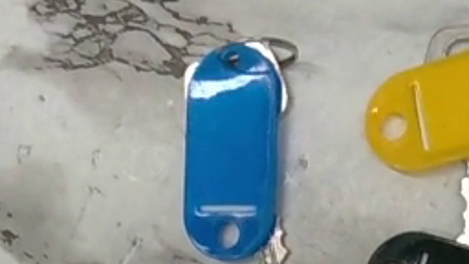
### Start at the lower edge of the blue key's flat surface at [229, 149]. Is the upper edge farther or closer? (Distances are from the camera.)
Farther

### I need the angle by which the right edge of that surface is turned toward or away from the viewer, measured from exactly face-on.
23° toward

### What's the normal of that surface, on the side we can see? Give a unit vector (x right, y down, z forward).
x=-0.38, y=-0.19, z=-0.91

